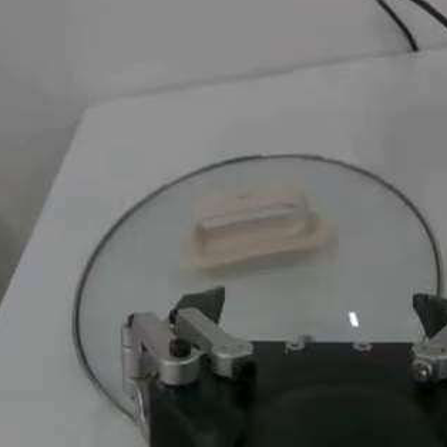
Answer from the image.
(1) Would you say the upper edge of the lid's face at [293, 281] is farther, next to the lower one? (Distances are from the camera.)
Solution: yes
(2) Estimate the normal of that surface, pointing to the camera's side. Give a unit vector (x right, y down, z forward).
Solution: [-0.19, -0.71, -0.68]
